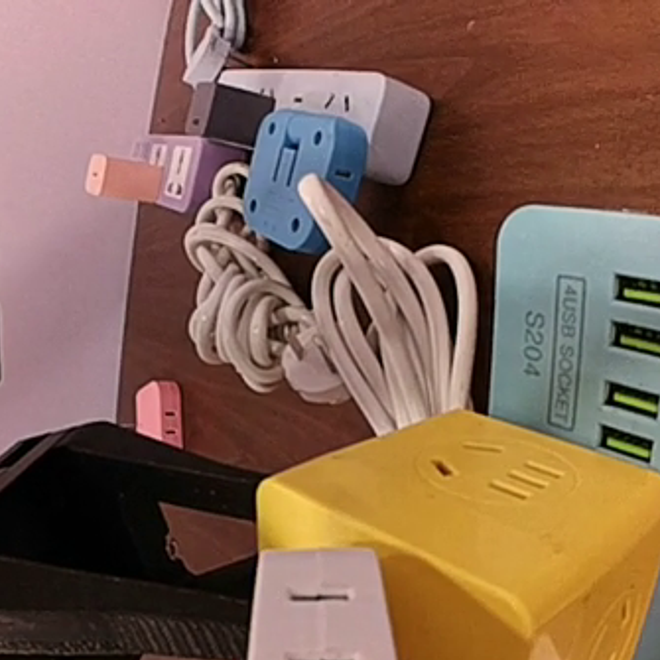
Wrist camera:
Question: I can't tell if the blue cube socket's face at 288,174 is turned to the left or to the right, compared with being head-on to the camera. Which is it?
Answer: To the left.

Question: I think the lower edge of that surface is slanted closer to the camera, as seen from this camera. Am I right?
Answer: Yes.

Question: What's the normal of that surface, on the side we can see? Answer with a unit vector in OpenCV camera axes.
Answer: x=-0.82, y=-0.08, z=-0.57

